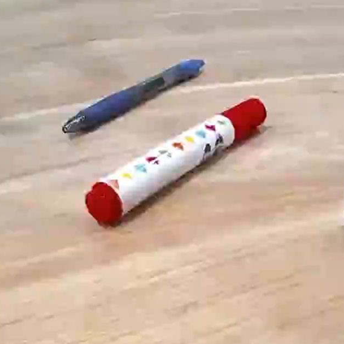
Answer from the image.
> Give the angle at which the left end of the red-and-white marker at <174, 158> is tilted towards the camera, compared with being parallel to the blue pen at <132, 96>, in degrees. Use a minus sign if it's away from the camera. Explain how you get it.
Ends: left <88, 211>; right <264, 106>
Axis, right to left (right, down, forward): (-0.61, 0.37, -0.70)
Other ends: left <64, 132>; right <203, 61>
Other axis, right to left: (-0.55, 0.38, -0.74)
Result: -3
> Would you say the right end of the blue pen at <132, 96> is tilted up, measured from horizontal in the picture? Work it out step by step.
Ends: right <203, 61>; left <64, 132>
Result: yes
